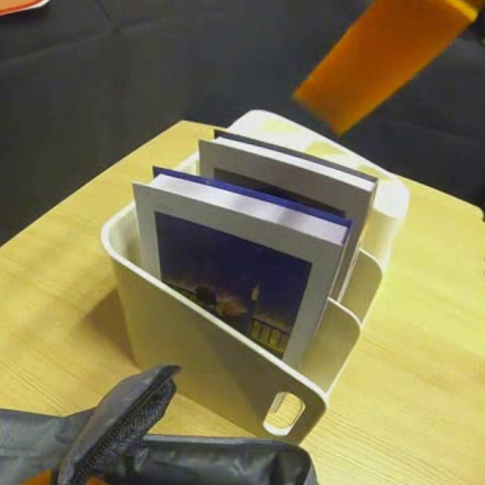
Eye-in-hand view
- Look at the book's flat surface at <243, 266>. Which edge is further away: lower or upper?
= Lower.
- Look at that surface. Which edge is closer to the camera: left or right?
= Right.
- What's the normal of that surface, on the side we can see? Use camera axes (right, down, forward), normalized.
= (-0.41, 0.51, -0.76)
